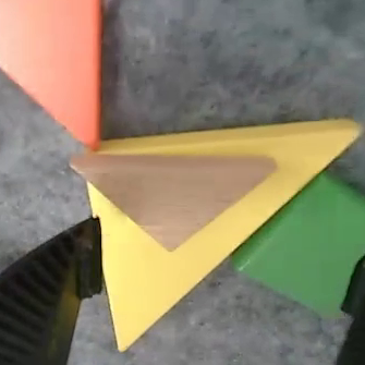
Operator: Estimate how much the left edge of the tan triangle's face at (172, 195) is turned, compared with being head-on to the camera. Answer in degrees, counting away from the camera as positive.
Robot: 1
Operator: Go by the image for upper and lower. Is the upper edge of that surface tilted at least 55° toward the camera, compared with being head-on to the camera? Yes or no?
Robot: No.
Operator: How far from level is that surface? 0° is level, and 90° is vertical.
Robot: 3°.
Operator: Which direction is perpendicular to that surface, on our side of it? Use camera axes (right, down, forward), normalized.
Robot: [0.01, 0.56, -0.83]
